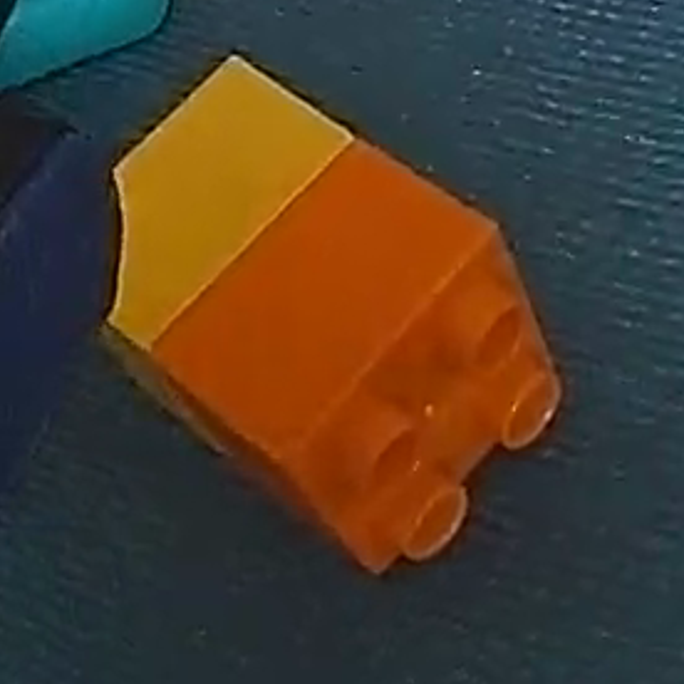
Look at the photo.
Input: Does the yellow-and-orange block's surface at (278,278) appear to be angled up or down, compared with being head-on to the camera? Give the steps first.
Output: Normal (right, down, forward): (-0.29, -0.44, -0.85)
Result: Up.
